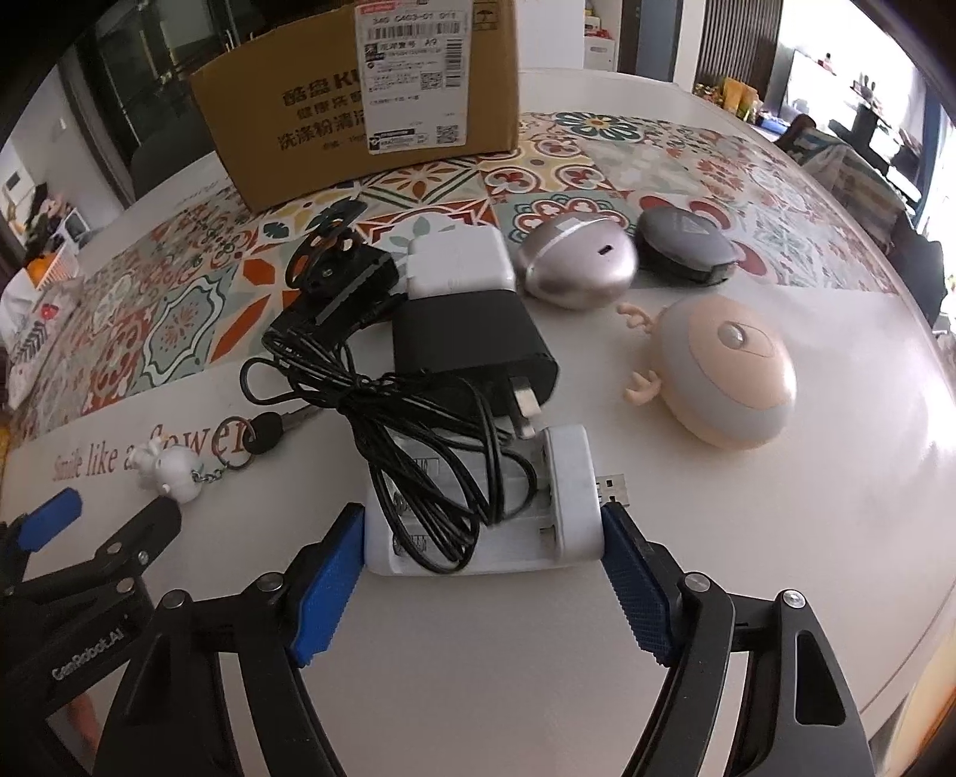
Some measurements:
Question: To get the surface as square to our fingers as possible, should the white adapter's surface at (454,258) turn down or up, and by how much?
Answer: turn it down by 41 deg

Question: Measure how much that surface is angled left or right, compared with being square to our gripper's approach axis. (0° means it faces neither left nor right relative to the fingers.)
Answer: left by 3 deg

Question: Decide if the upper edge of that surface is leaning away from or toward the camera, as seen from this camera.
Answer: away

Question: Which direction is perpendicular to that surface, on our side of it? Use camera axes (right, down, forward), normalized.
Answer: x=-0.05, y=-0.49, z=-0.87

